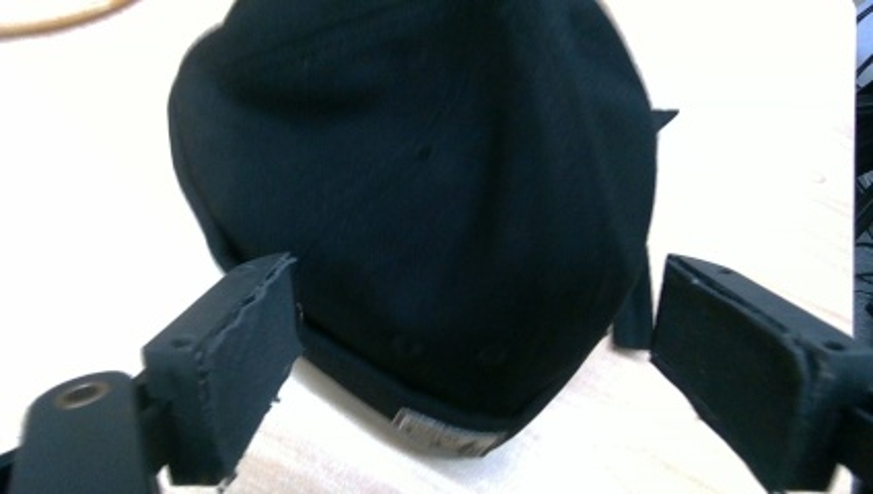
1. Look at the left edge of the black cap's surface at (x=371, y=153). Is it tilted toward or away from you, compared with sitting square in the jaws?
Away from me.
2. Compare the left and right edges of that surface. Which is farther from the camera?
The left edge.
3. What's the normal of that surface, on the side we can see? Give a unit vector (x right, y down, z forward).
x=-0.34, y=0.14, z=-0.93
